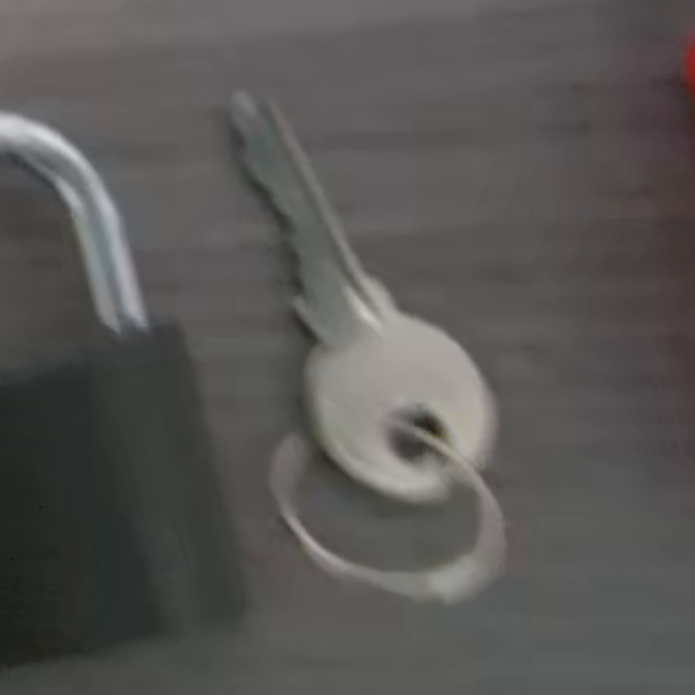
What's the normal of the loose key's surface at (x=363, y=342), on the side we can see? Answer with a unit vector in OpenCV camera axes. x=0.37, y=-0.08, z=-0.92
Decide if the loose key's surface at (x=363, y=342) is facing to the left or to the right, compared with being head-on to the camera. To the right
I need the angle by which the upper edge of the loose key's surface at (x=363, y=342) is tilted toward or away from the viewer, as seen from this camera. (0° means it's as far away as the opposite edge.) Away from the viewer by 5 degrees
